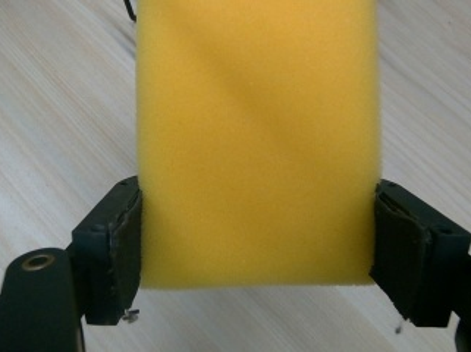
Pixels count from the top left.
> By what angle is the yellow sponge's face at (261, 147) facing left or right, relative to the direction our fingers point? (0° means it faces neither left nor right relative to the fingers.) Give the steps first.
Normal (right, down, forward): [0.02, 0.01, -1.00]
Fingers: [-0.03, -0.31, 0.95]
Result: left by 1 degree
